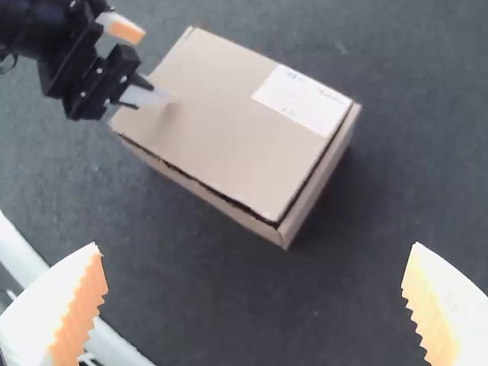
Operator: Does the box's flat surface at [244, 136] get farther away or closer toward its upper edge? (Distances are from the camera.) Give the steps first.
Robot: Normal (right, down, forward): x=-0.11, y=-0.31, z=-0.94
Result: farther away
